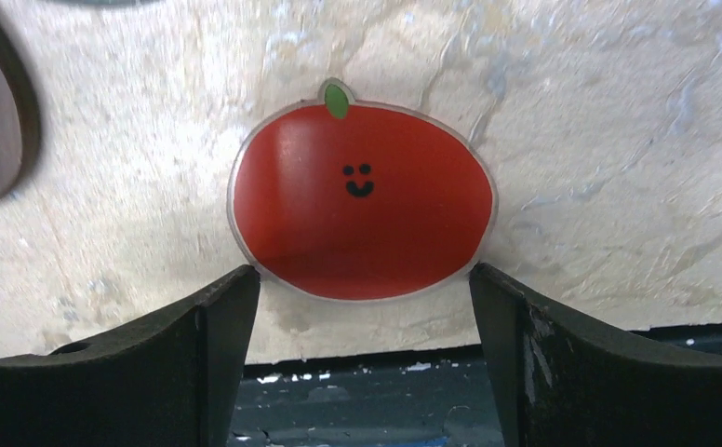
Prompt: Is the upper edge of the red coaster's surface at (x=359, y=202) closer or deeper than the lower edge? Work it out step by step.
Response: Normal (right, down, forward): x=-0.02, y=0.51, z=-0.86
Result: closer

